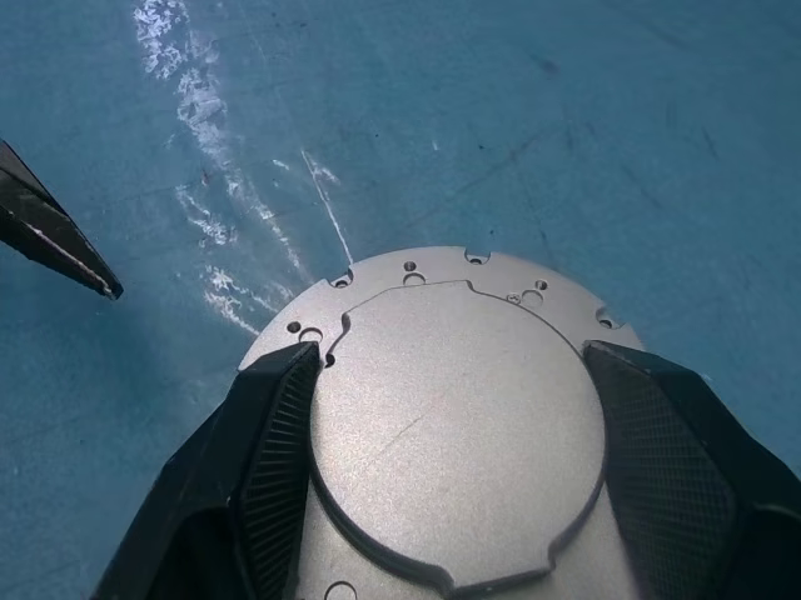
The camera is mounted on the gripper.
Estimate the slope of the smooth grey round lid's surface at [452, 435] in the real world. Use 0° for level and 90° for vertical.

12 deg

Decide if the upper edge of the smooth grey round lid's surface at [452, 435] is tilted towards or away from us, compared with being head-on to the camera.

away from us

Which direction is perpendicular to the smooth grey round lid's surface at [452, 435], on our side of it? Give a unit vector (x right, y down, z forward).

(0.00, -0.63, -0.78)

